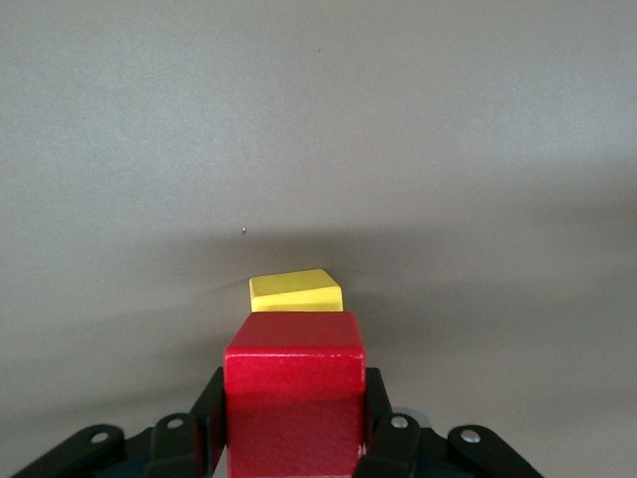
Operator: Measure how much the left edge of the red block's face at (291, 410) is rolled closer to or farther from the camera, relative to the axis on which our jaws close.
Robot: closer by 1°
